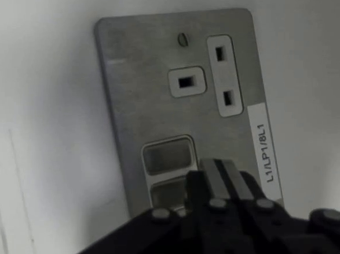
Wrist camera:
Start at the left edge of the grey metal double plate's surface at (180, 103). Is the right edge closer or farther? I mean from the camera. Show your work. Normal (right, down, forward): [0.48, -0.06, -0.88]
Result: Farther.
